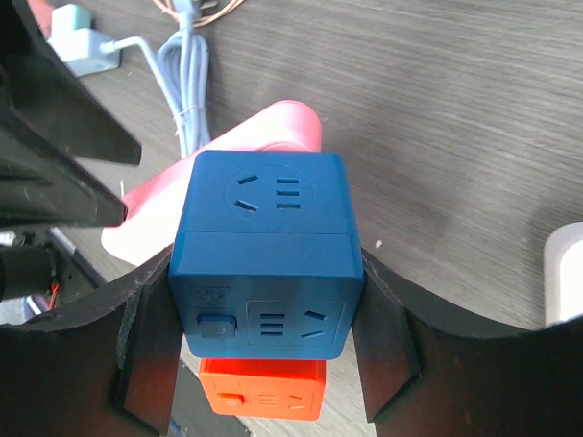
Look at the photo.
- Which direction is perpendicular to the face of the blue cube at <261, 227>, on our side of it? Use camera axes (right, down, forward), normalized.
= [0.04, -0.68, -0.73]
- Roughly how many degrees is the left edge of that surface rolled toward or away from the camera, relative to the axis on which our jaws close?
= 0 deg.
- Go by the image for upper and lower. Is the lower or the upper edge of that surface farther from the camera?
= The upper edge.
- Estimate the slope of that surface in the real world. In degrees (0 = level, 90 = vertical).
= 53 deg.
